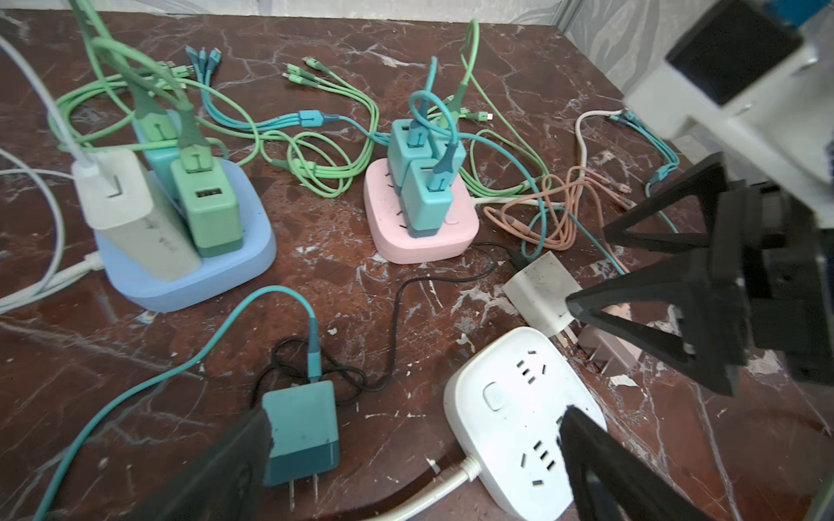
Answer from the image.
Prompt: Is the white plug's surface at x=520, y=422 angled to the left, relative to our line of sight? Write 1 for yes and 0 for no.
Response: 0

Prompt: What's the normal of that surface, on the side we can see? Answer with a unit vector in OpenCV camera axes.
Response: x=0.23, y=-0.47, z=-0.85

